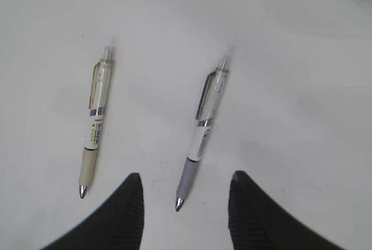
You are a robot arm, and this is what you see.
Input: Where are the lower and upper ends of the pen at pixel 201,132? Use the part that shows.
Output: 178,211 and 223,54
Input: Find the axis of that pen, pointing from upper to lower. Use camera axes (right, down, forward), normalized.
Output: (-0.25, 0.94, 0.24)
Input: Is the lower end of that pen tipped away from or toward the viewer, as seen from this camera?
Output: away from the viewer
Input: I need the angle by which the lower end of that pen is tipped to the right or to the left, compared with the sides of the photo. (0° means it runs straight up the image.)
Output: to the left by 16°
